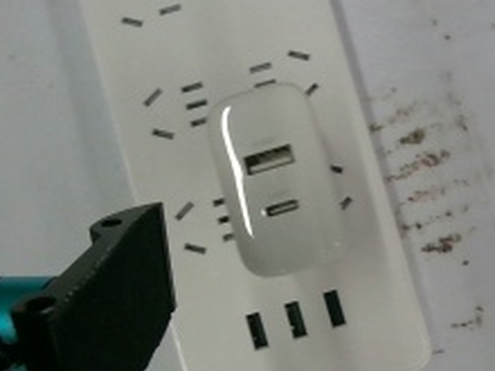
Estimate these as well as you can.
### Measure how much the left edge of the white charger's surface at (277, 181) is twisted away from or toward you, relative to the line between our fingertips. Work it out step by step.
Normal (right, down, forward): x=-0.10, y=-0.08, z=-0.99
Line between the fingertips: x=0.99, y=0.00, z=-0.14
Result: Toward by 2 deg.

